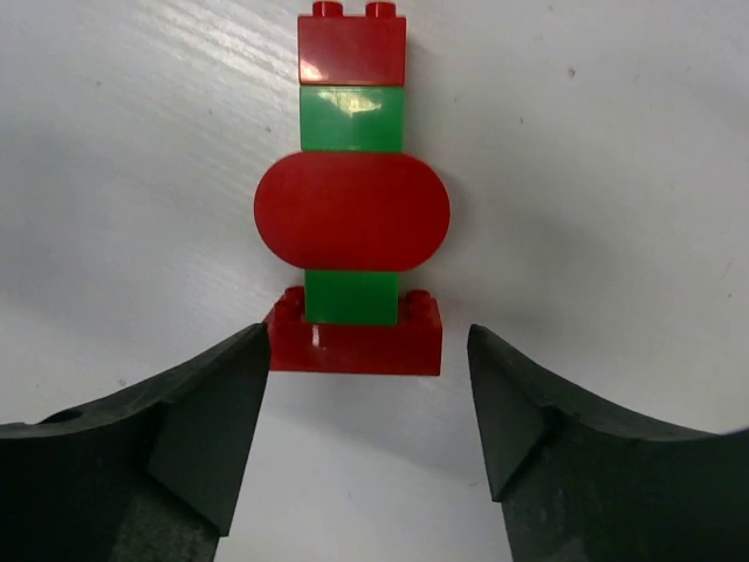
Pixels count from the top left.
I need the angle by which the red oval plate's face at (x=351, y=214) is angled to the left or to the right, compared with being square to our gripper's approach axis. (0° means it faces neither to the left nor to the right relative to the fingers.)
3 deg left
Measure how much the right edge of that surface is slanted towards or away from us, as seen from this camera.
7 deg towards
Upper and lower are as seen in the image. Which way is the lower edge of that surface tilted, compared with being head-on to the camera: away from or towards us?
away
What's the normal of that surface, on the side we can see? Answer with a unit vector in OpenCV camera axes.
x=-0.07, y=0.31, z=-0.95
